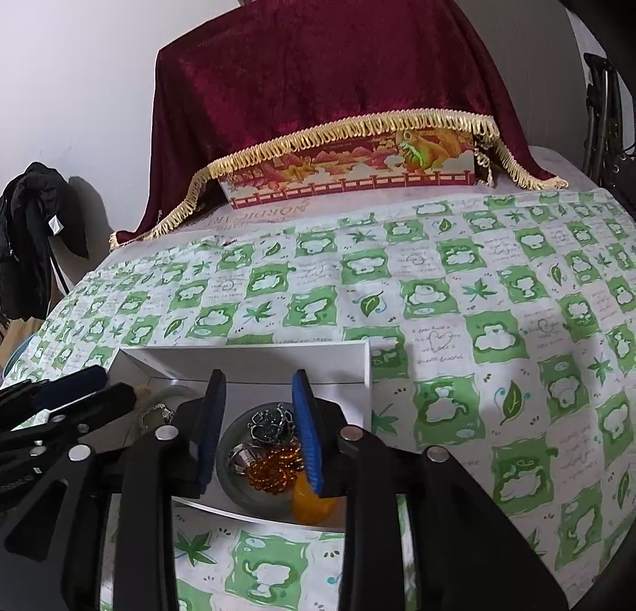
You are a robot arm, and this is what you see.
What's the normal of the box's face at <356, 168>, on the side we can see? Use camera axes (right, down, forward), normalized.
x=-0.19, y=0.74, z=-0.64
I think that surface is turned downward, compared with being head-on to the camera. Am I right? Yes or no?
yes
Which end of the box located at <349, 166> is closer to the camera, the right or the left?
right
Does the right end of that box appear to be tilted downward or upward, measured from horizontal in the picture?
up
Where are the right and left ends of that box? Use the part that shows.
<476, 154> and <223, 195>
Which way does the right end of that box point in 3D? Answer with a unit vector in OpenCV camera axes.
x=0.95, y=-0.03, z=-0.32
